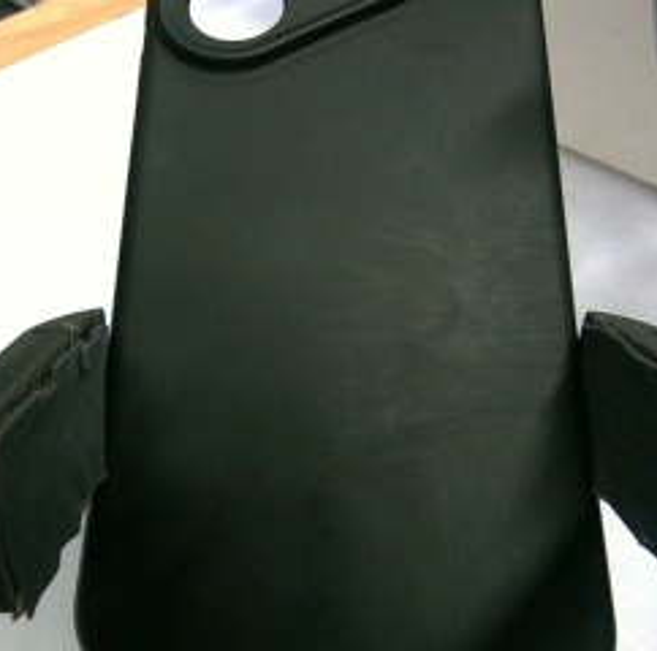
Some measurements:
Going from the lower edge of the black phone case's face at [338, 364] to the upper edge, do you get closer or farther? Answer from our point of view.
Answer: farther
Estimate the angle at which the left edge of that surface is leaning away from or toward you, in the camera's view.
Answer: 2 deg toward
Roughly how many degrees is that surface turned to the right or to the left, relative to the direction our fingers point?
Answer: 4 deg left
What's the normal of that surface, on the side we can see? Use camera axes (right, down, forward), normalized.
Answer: x=0.01, y=-0.25, z=-0.97
